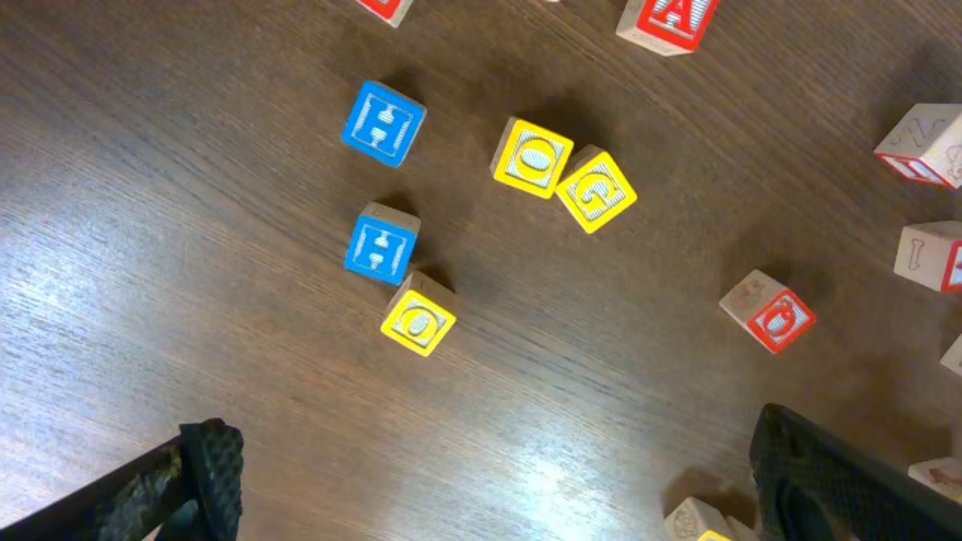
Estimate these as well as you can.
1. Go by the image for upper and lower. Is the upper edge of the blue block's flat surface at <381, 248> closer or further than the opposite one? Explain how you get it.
Normal (right, down, forward): x=0.02, y=0.34, z=-0.94
Result: Closer
